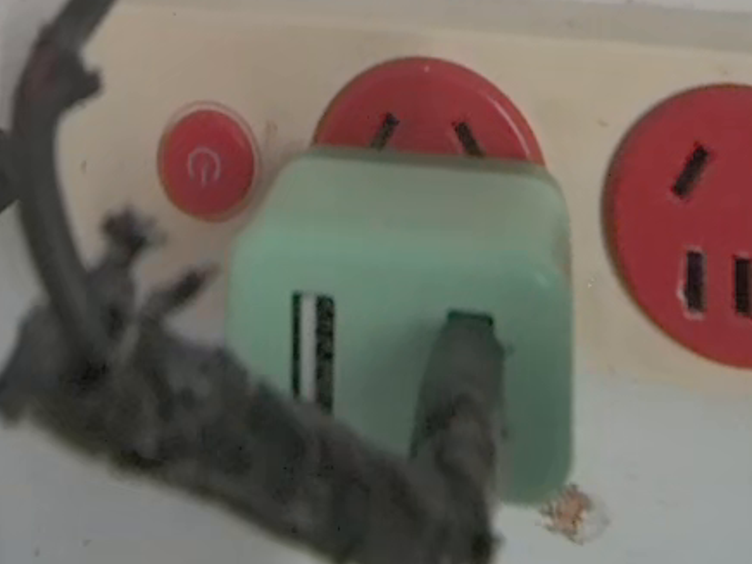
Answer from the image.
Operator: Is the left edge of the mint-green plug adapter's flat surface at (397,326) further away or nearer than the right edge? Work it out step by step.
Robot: Normal (right, down, forward): [-0.15, 0.36, -0.92]
Result: further away
